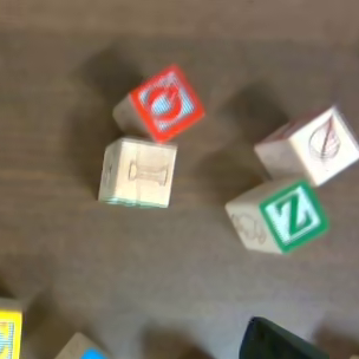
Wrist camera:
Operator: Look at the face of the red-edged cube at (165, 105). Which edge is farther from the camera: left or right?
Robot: Right.
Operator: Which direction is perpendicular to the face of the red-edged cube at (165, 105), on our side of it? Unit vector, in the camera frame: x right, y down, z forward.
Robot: x=0.42, y=-0.06, z=-0.91
